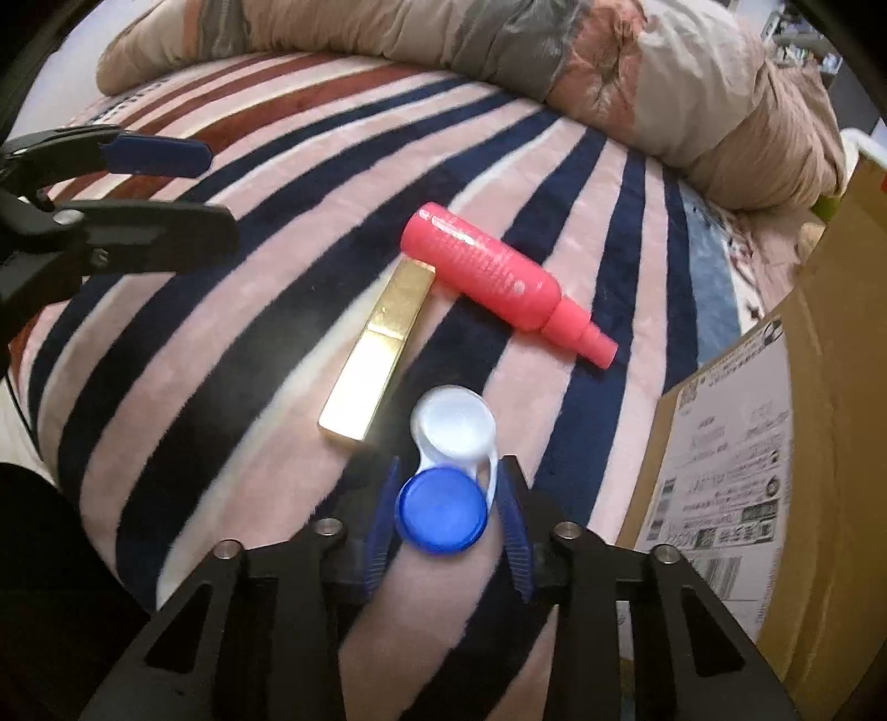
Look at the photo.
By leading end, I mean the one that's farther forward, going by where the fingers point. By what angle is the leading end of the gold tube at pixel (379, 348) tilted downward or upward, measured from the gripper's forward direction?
46 degrees upward.
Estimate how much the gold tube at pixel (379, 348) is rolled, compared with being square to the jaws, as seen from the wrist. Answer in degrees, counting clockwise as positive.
24
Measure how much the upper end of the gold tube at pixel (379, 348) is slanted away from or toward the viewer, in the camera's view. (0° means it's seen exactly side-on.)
31 degrees away from the viewer.
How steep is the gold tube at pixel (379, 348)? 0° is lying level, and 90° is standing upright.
0 degrees.
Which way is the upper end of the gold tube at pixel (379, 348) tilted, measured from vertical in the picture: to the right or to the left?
To the right.
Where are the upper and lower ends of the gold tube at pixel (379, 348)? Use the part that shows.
(423, 262) and (338, 436)
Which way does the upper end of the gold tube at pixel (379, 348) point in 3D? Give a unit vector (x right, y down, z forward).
x=0.30, y=-0.80, z=0.51
